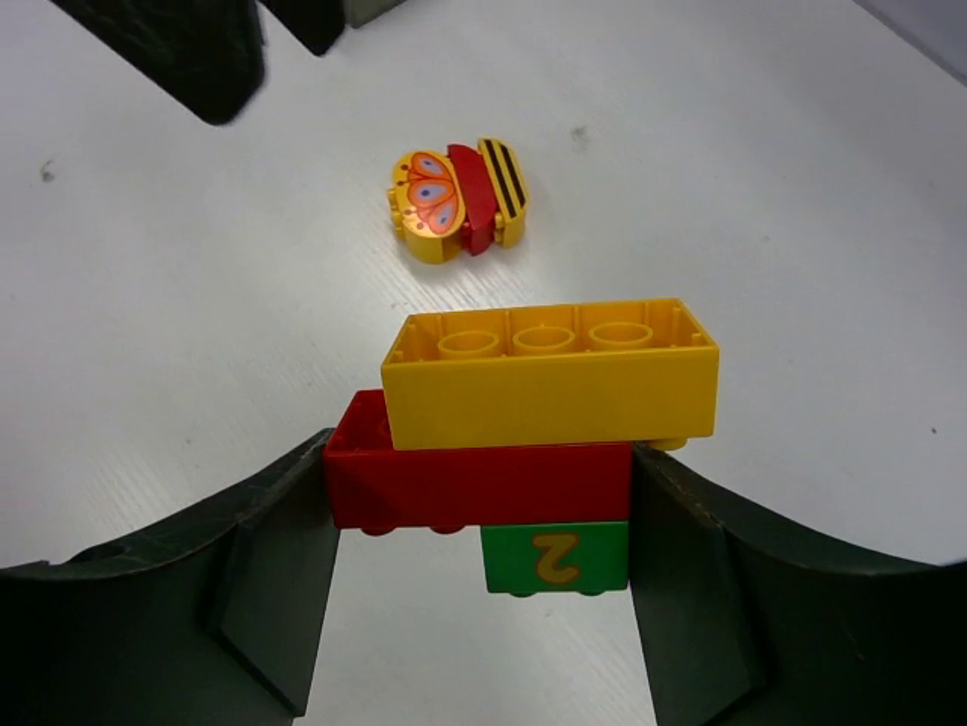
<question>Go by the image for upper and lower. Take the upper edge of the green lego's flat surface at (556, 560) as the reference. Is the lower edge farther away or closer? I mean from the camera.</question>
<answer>Farther away</answer>
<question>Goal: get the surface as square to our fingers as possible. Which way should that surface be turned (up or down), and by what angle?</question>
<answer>Turn it 27° down</answer>
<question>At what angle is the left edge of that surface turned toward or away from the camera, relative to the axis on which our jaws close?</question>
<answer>3° away</answer>
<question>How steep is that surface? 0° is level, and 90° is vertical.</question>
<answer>42°</answer>
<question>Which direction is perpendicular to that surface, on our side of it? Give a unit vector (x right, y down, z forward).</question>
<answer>(-0.06, 0.38, -0.92)</answer>
